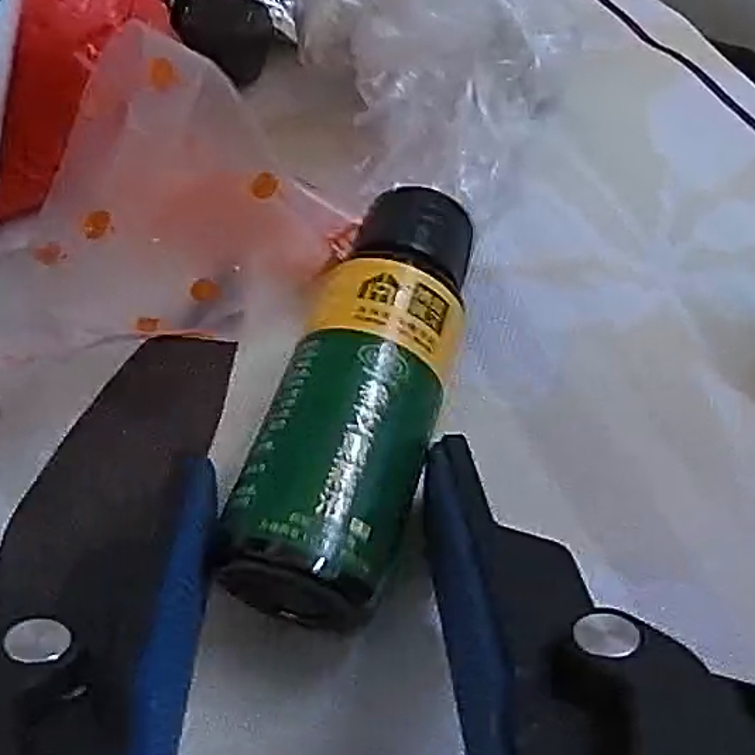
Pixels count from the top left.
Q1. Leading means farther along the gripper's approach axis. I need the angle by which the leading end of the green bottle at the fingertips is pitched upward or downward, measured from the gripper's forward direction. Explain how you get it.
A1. Ends: upper column 431, row 189; lower column 284, row 619
Axis, lower to upper (right, down, forward): [0.26, -0.79, 0.55]
Fingers: [-0.08, -0.39, 0.92]
Result: Up by 33°

